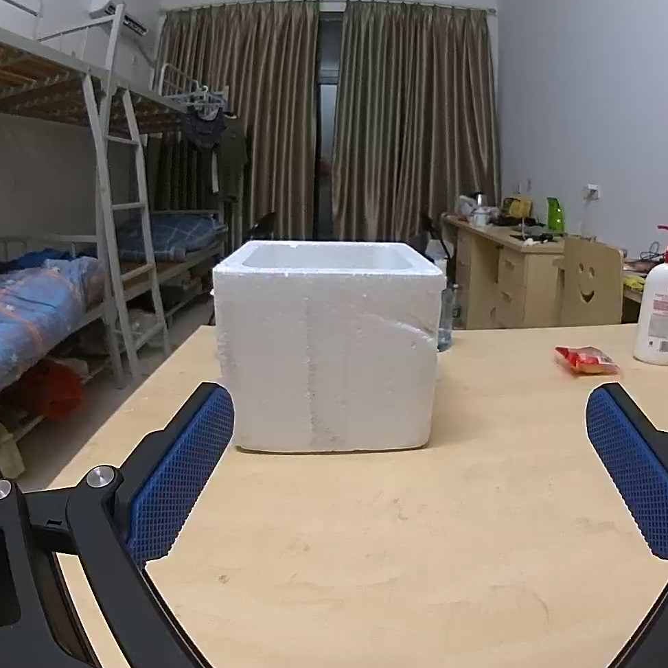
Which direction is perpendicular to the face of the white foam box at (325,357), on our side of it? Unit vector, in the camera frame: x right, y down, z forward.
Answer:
[0.03, 0.35, -0.94]
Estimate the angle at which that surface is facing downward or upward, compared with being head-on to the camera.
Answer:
23 degrees down.
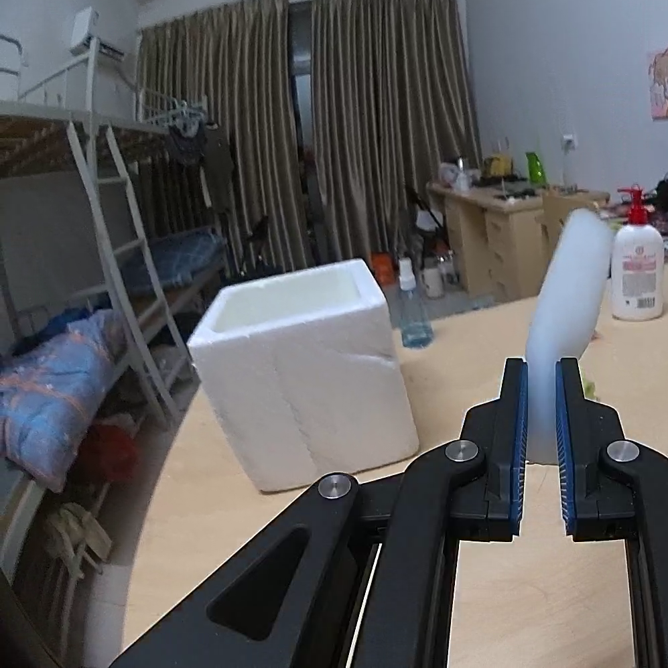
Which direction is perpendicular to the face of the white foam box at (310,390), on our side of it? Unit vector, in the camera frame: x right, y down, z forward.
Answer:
[0.06, 0.37, -0.93]
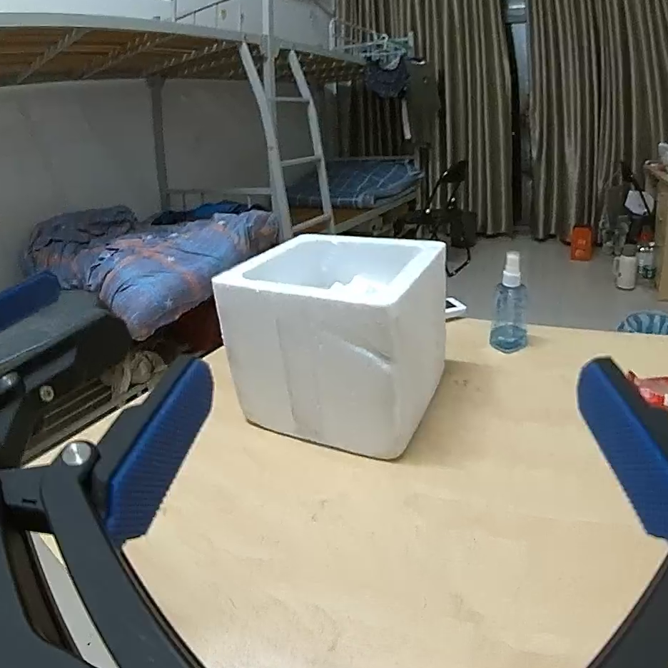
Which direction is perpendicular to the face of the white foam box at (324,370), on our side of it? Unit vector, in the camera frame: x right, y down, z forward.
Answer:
[-0.44, 0.44, -0.78]
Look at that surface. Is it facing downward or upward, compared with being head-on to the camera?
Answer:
Down.
